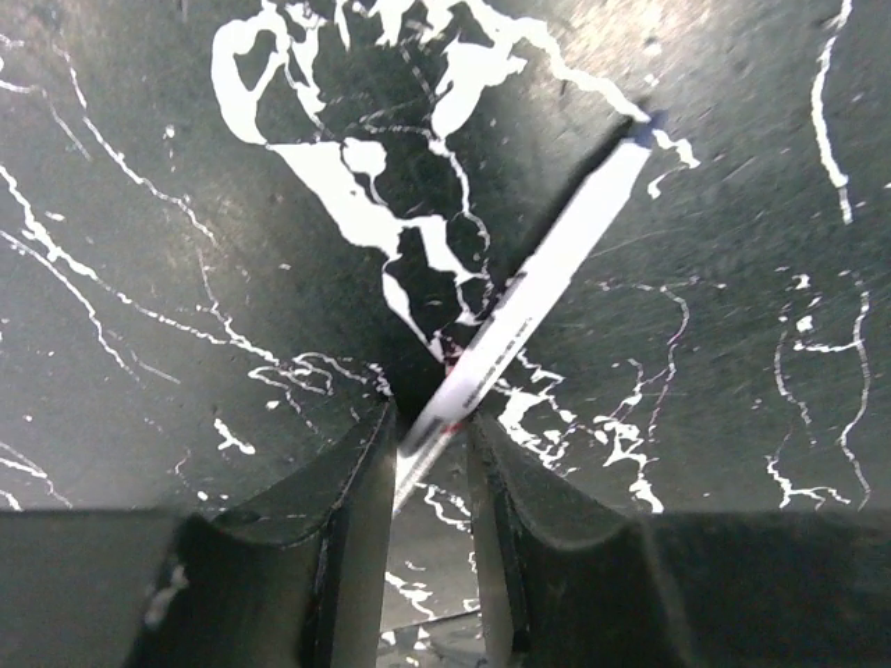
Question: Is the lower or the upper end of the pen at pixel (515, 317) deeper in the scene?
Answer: Lower

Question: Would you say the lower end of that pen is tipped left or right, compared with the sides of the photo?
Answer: Left

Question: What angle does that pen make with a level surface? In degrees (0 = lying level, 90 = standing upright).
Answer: 1°

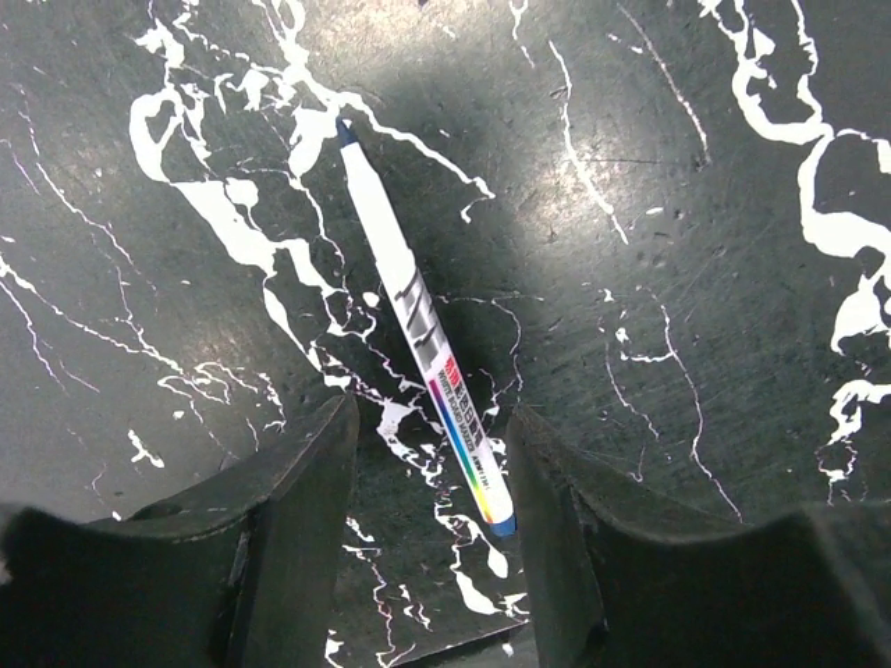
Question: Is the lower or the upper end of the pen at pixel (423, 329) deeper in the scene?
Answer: Lower

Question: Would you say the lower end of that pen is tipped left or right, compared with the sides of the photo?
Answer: Right

